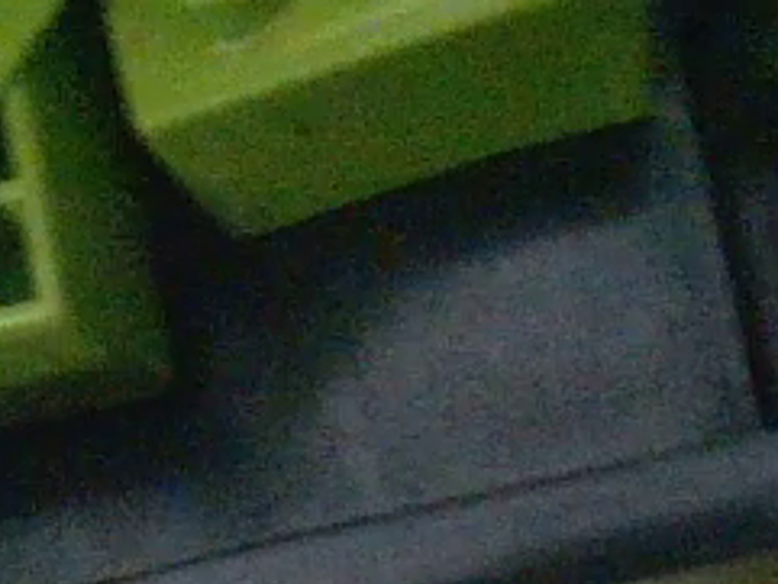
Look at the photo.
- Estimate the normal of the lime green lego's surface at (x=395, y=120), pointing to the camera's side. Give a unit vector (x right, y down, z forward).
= [0.18, 0.90, -0.39]
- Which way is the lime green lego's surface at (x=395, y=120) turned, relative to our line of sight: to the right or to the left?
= Right
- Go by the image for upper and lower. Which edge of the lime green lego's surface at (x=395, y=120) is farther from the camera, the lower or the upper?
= Lower
